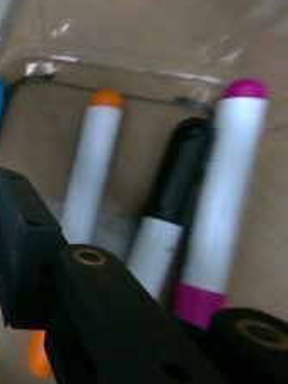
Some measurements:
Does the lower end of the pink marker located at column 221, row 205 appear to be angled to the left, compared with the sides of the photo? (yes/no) yes
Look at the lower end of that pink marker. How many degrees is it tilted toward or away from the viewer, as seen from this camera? toward by 6 degrees
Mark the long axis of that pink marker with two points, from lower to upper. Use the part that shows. column 195, row 326 and column 249, row 79
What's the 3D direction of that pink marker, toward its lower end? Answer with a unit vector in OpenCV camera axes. [-0.19, 0.98, -0.10]
